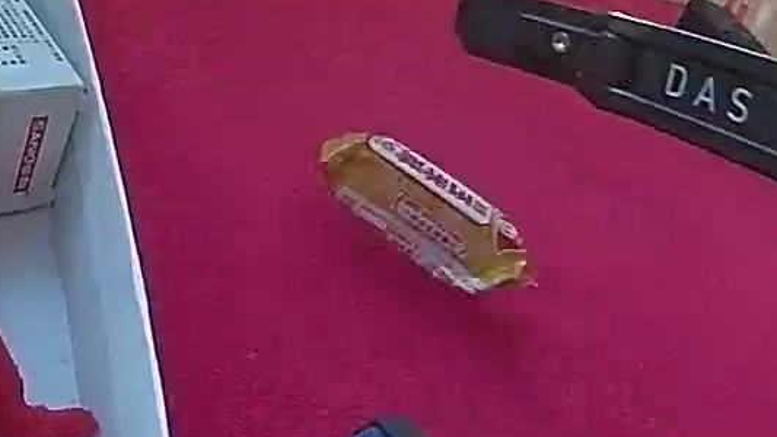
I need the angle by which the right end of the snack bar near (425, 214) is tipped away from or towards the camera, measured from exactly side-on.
towards by 5°

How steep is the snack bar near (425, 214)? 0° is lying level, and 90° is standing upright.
0°

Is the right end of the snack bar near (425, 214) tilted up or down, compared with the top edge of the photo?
down

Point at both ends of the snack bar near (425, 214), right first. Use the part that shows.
(524, 288) and (324, 142)

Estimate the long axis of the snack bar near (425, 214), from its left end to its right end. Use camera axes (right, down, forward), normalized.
x=0.81, y=0.57, z=-0.12

